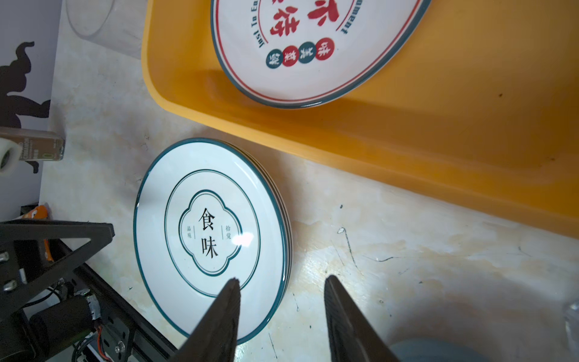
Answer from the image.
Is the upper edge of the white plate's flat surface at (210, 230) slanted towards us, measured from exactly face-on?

Yes

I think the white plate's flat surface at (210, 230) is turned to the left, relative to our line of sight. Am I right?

Yes

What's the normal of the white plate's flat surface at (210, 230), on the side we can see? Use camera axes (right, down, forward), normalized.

x=-0.33, y=0.07, z=-0.94

